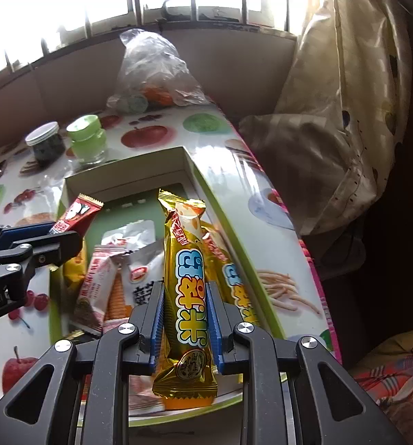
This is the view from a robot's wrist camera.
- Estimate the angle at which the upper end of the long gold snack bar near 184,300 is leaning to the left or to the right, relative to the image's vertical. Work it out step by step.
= Ends: upper 181,189; lower 187,409
Result: to the left by 2 degrees
